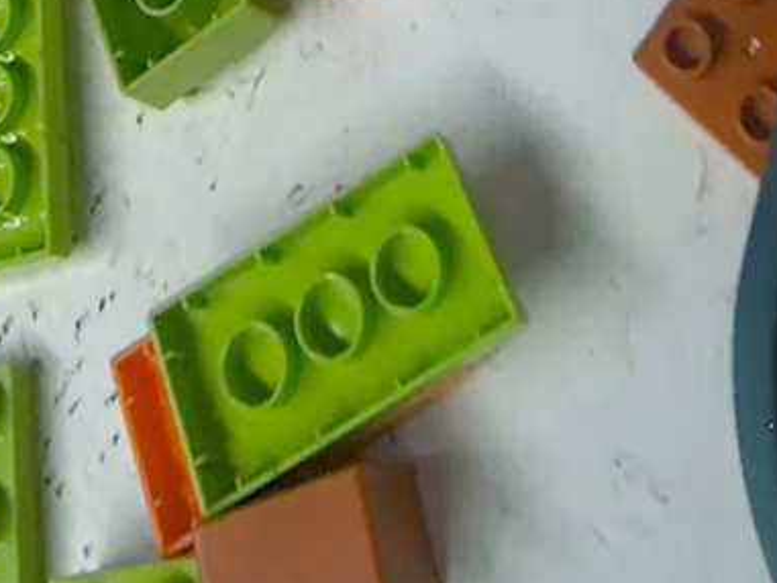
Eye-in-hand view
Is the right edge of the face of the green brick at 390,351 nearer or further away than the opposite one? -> nearer
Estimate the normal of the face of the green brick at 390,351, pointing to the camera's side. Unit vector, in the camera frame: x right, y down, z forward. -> x=-0.32, y=-0.07, z=-0.95
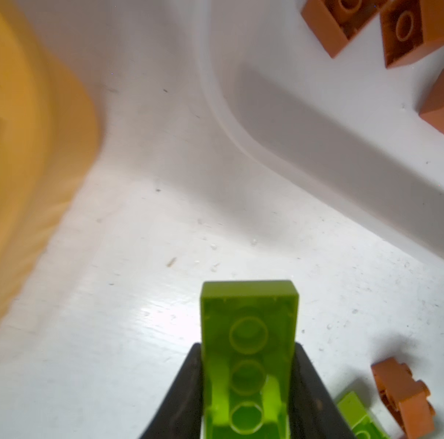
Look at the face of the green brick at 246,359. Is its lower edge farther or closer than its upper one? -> farther
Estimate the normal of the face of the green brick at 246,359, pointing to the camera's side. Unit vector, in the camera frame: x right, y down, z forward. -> x=-0.01, y=0.15, z=-0.99
